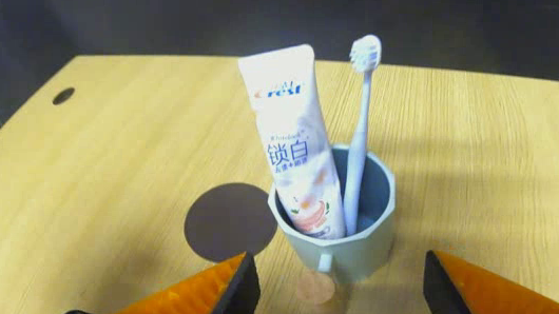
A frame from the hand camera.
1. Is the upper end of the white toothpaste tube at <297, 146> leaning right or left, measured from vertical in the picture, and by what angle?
Left by 14°.
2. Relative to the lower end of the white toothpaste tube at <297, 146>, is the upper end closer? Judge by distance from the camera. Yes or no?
Yes.
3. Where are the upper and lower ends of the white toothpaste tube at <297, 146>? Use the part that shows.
<274, 50> and <322, 241>
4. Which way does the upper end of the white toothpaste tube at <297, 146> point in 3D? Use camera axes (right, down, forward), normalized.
x=-0.22, y=-0.89, z=-0.40
